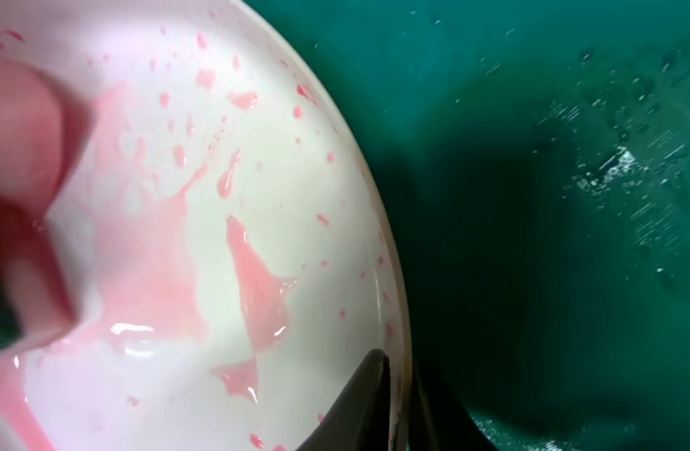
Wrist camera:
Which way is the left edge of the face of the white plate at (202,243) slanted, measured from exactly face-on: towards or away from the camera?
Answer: away from the camera
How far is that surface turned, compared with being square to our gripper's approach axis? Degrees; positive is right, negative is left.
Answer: -18
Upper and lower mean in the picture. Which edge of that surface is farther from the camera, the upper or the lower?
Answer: the lower edge
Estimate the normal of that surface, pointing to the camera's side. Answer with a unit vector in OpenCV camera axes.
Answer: [-0.42, 0.07, -0.91]
